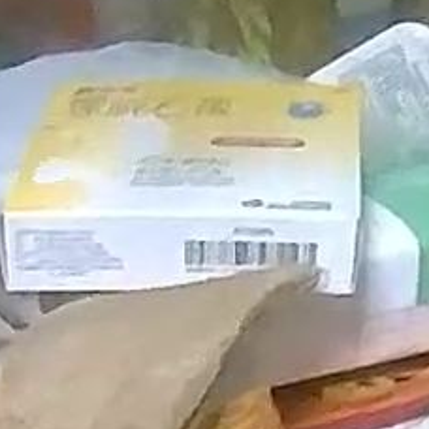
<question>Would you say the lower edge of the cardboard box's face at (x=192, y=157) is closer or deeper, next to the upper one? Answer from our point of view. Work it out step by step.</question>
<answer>Normal (right, down, forward): [0.00, -0.87, -0.50]
Result: closer</answer>
